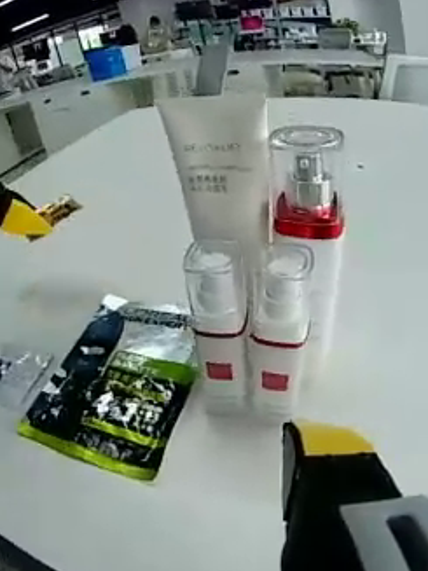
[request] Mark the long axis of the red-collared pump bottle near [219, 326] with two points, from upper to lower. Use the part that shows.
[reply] [209, 240] and [226, 412]
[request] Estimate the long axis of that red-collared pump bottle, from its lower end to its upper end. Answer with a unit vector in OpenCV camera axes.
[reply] (-0.11, -0.84, -0.53)
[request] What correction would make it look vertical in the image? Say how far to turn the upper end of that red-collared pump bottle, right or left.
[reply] turn it 6° right
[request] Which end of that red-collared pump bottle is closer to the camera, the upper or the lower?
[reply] upper
